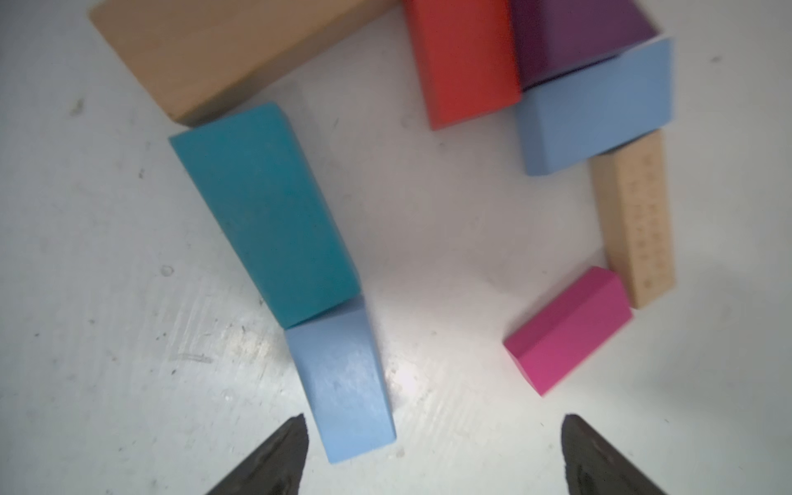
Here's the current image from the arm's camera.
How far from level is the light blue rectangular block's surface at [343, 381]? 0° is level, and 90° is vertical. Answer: 1 degree
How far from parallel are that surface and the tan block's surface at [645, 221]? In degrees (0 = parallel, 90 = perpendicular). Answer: 1 degree
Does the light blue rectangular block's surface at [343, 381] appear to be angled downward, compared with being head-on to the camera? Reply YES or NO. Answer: YES
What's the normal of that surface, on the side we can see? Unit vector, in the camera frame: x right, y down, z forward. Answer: [0.20, 0.23, -0.95]
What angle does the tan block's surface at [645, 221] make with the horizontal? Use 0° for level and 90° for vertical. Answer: 1 degree
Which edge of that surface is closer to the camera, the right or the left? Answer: The left edge
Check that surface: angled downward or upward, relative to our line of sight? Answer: Downward
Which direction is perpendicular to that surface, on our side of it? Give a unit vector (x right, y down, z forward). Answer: [0.20, 0.22, -0.96]
